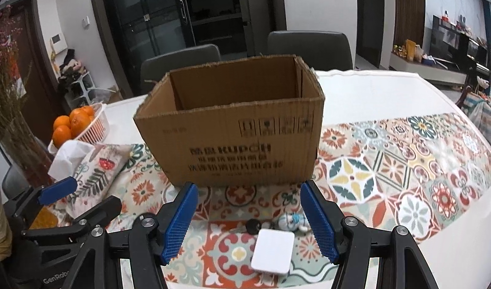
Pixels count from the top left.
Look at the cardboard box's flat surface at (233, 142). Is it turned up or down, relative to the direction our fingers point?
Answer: down
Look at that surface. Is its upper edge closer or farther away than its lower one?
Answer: closer
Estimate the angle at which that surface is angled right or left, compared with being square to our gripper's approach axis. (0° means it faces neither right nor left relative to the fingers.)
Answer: 2° left
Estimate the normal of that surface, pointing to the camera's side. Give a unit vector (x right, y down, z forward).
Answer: x=-0.04, y=0.71, z=-0.70
